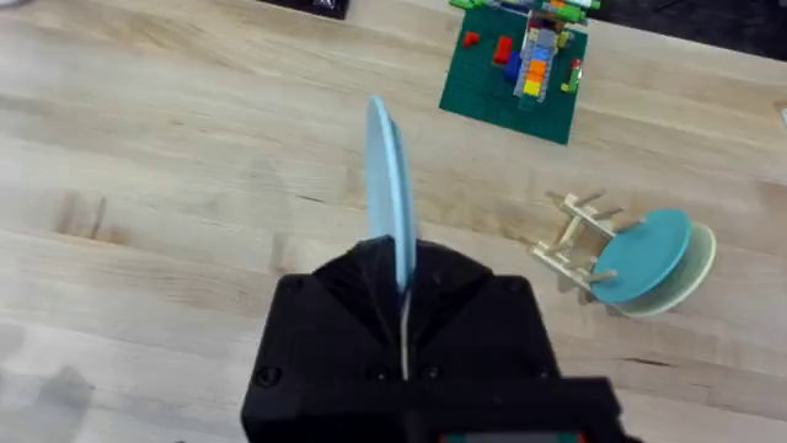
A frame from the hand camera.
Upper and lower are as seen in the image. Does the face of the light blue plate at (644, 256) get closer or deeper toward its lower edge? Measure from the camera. Closer.
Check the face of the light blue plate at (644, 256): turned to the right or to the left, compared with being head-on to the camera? Left.
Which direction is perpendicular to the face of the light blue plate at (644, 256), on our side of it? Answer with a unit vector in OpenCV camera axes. [-0.80, -0.59, -0.06]
